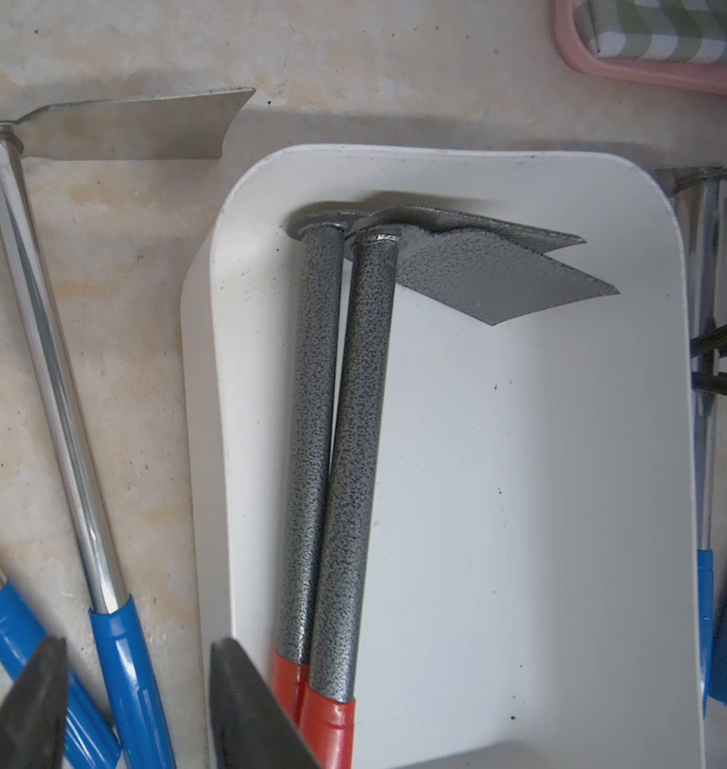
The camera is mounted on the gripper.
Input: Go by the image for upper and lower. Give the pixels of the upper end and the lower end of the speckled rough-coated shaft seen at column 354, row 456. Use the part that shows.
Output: column 377, row 226 and column 330, row 699
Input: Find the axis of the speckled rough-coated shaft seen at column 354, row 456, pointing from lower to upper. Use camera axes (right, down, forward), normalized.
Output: x=0.09, y=-0.99, z=0.14
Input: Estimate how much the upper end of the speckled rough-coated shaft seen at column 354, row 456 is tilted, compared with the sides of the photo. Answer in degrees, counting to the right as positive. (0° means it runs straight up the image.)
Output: 6
